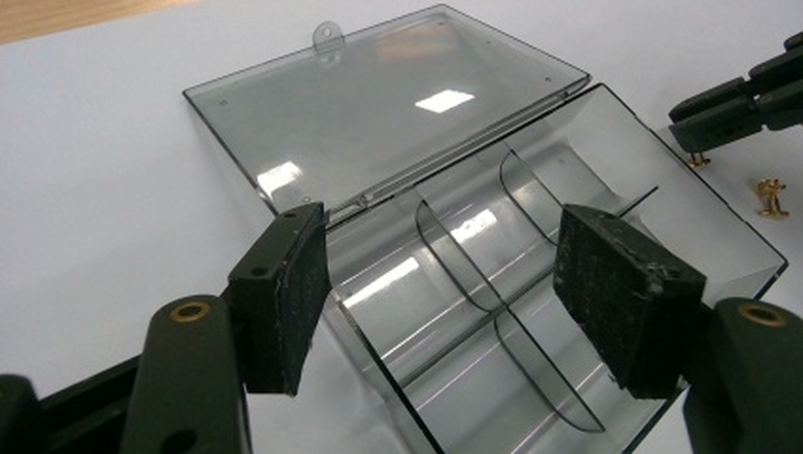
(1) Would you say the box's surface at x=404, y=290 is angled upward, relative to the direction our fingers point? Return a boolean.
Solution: true
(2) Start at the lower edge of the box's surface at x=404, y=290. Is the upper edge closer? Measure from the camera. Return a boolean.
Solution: false
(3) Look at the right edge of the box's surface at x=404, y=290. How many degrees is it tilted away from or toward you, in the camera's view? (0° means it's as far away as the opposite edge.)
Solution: 10° away
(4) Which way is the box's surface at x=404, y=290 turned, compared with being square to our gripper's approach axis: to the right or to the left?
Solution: right
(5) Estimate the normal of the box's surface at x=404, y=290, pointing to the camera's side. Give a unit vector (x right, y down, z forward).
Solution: (0.16, -0.45, -0.88)
